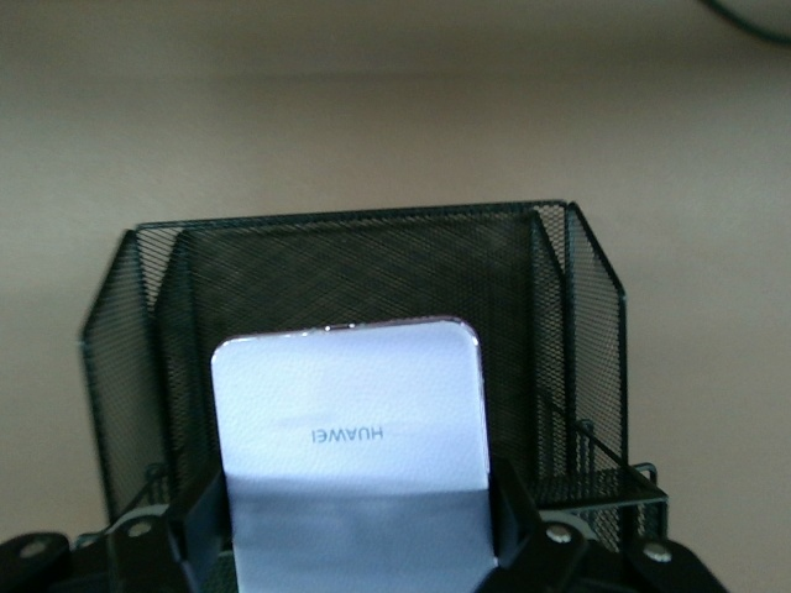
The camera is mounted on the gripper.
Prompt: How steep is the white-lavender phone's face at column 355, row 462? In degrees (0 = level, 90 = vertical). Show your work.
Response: Normal (right, down, forward): x=-0.05, y=0.05, z=-1.00
Up: x=0.09, y=0.11, z=-0.99
Result: 9 degrees.

